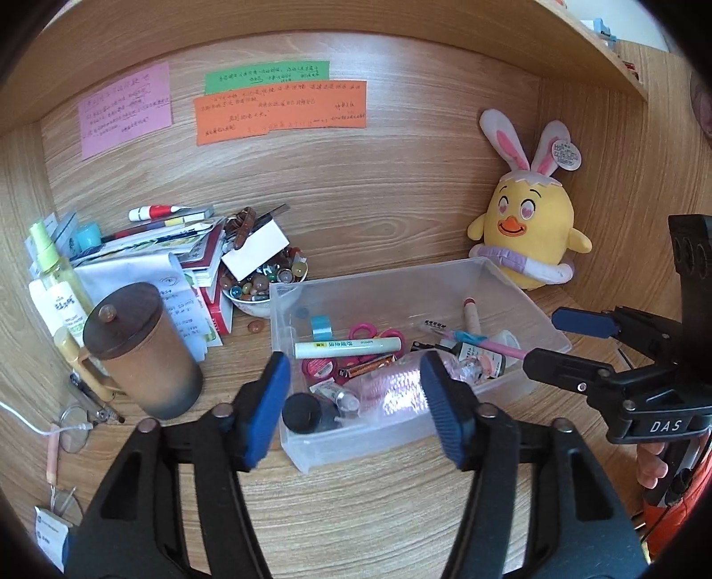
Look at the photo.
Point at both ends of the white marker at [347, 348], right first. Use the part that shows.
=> [401, 343] and [294, 351]
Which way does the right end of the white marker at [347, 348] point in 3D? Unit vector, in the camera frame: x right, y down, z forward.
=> x=0.96, y=-0.02, z=0.27
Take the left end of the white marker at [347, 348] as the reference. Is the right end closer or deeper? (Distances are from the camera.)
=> deeper
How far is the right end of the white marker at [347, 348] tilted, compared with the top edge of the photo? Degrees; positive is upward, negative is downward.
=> 4
